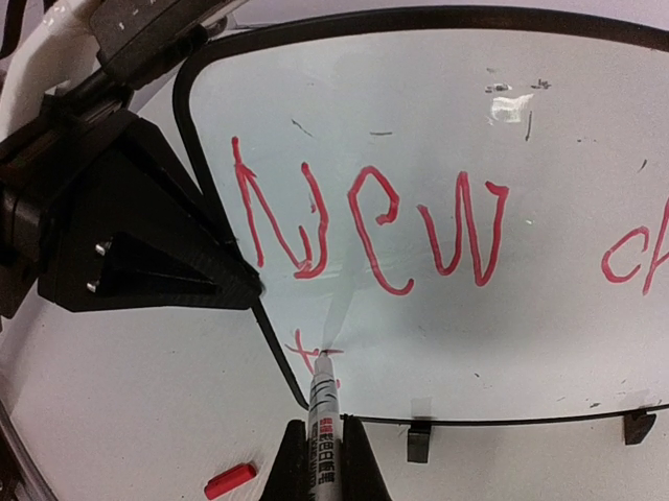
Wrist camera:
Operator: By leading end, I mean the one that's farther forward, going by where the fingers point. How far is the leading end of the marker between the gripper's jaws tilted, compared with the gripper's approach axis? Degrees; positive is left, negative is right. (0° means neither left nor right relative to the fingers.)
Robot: 1
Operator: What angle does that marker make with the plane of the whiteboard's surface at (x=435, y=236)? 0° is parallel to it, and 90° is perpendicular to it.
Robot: 58 deg.
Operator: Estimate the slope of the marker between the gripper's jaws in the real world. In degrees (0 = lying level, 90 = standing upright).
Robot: 47 deg.
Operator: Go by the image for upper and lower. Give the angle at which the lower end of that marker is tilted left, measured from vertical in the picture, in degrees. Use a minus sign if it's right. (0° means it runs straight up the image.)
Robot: -1
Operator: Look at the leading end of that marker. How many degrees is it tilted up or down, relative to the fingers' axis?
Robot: 15 deg down.
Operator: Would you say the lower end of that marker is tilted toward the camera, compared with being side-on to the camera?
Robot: Yep.
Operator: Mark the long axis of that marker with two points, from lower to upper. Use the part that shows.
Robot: (x=326, y=500) and (x=324, y=352)
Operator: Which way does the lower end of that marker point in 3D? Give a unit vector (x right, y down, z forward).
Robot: [0.03, 0.19, -0.98]
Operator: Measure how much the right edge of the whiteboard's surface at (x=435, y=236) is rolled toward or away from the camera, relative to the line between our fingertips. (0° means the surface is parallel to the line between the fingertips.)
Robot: 11 deg toward.
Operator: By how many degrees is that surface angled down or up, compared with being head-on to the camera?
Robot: 38 deg down.
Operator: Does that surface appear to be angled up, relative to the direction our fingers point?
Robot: Nope.
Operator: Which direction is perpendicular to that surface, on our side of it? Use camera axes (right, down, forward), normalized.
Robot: [-0.17, 0.64, -0.74]
